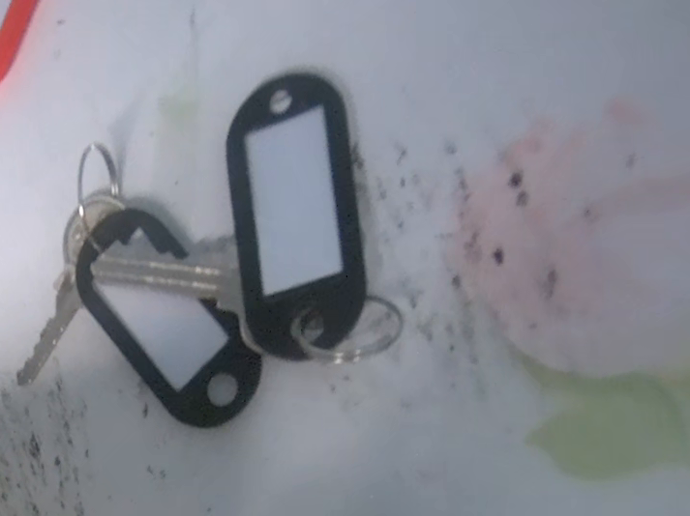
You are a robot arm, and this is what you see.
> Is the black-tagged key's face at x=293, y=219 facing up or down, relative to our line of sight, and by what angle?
19° up
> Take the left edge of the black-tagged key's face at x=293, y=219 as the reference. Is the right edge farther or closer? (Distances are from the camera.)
closer
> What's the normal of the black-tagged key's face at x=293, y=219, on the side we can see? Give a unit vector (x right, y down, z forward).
[-0.11, -0.28, -0.95]
